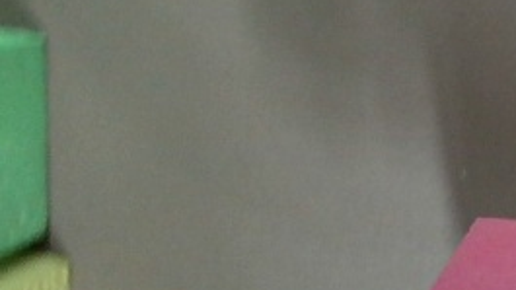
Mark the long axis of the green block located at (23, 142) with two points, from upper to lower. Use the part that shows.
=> (23, 28) and (22, 257)
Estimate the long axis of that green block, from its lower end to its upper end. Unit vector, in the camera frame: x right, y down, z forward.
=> (0.05, -0.96, -0.29)
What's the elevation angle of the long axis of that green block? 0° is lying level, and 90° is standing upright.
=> 2 degrees
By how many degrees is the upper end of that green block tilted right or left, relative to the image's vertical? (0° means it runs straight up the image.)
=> 0 degrees
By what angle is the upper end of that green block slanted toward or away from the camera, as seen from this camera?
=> Toward by 17 degrees
